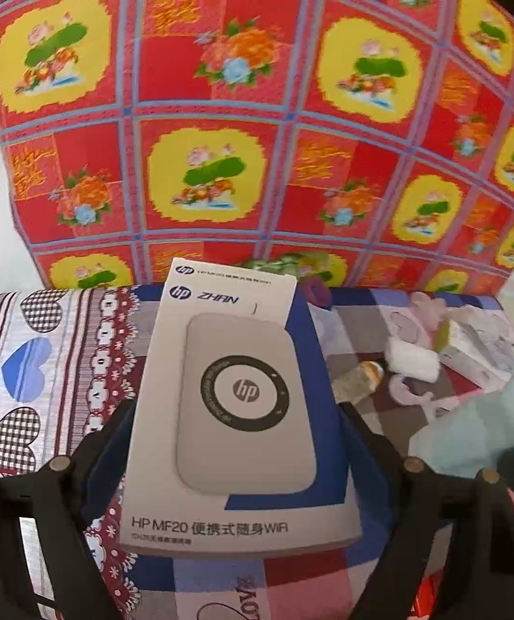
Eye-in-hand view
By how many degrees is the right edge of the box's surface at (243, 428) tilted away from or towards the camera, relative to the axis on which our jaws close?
11° away from the camera
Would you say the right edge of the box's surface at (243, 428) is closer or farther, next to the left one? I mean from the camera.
farther
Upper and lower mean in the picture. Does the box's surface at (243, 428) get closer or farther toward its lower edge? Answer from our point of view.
closer
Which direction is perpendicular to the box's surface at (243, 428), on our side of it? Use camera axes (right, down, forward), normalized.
x=0.26, y=-0.71, z=-0.65
